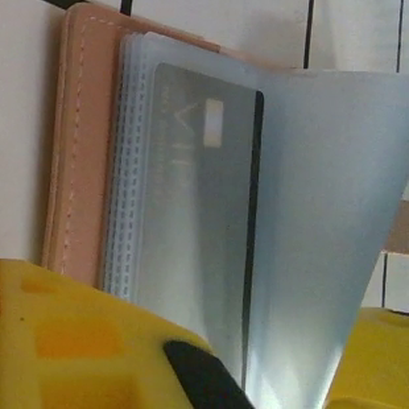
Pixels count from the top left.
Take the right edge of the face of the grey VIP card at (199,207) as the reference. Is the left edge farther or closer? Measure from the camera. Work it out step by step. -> Normal (right, down, forward): x=0.88, y=0.15, z=-0.45
Result: Closer.
